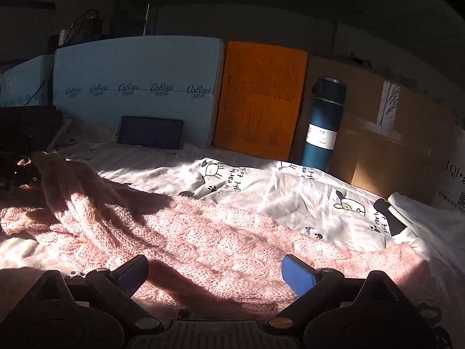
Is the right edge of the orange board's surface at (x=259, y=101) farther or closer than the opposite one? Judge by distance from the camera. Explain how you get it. Normal (right, down, forward): x=-0.33, y=0.27, z=-0.91
Result: closer
